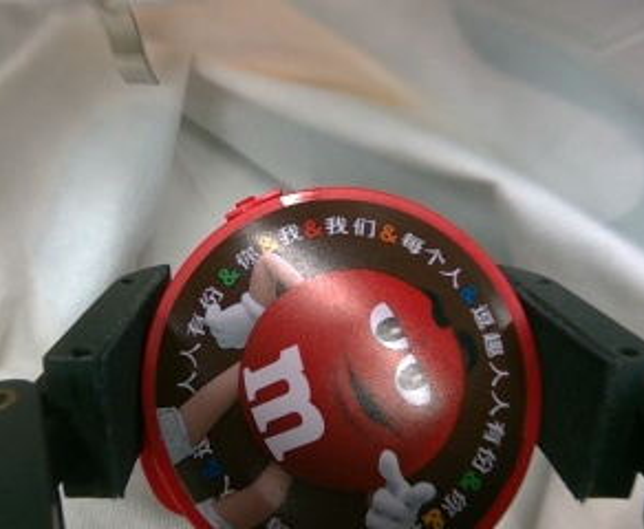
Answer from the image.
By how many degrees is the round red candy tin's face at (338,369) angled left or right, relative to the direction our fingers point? 1° left
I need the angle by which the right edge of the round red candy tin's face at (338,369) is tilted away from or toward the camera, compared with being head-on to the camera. 5° away
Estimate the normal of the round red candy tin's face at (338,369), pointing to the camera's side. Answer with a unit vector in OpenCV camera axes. x=0.05, y=-0.15, z=-0.99
